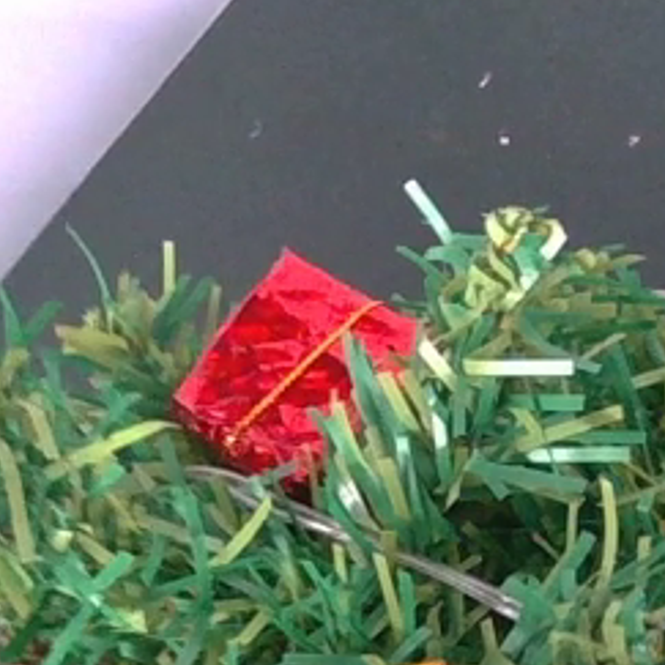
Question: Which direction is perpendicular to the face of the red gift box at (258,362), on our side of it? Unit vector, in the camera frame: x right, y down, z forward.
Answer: (-0.26, -0.53, -0.81)

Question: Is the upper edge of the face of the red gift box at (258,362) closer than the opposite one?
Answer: no

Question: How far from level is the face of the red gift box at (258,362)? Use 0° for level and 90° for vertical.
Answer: 8 degrees

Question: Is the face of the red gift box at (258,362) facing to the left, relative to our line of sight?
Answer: yes

